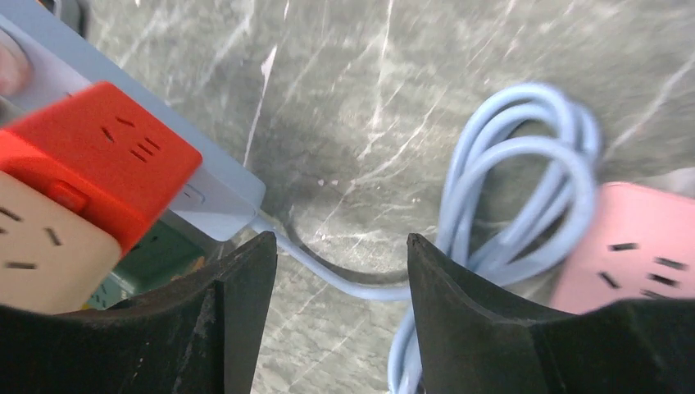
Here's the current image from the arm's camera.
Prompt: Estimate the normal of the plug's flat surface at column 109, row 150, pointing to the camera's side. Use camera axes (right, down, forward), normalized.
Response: (0.62, -0.53, -0.58)

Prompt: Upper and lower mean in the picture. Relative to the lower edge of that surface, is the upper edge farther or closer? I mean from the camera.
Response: Farther

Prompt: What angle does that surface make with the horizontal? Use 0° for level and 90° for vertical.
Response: 82°

